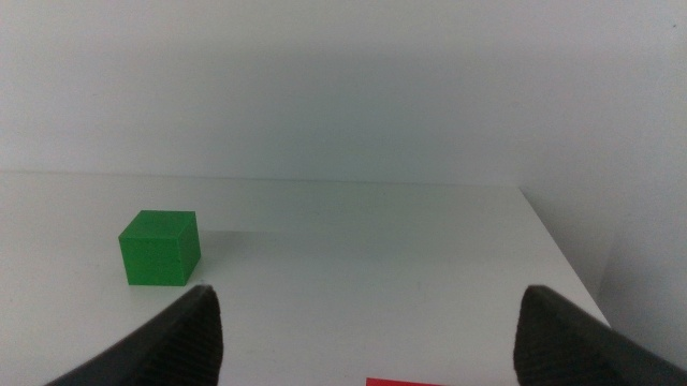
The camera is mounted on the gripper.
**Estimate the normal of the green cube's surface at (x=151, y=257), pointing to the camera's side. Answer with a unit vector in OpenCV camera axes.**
(-0.01, 0.45, -0.90)

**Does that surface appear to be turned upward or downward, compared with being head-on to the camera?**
Down.

